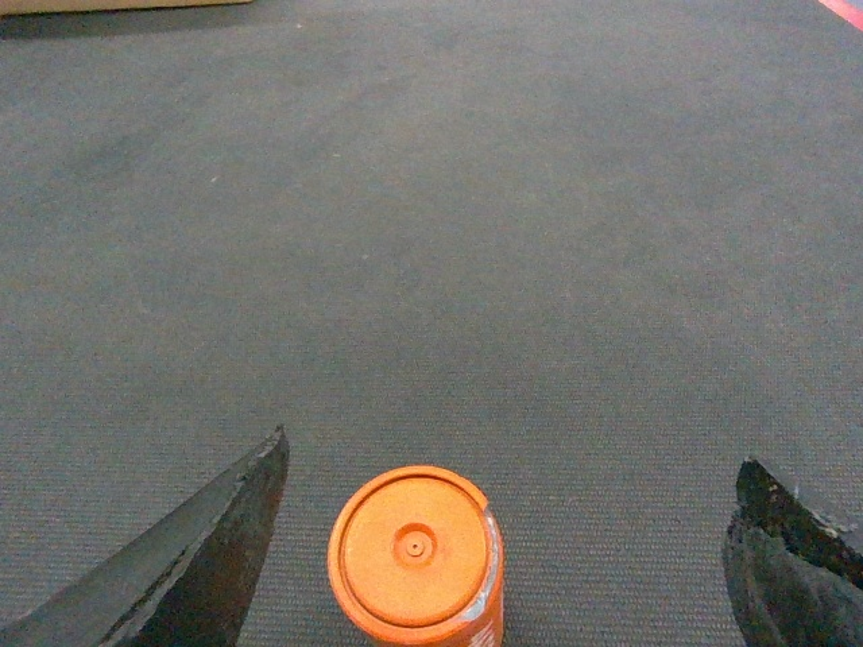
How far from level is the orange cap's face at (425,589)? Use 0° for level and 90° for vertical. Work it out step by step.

Normal (right, down, forward): (-0.07, -0.69, -0.72)
Up: (-0.08, -0.72, -0.69)
Result: 3 deg

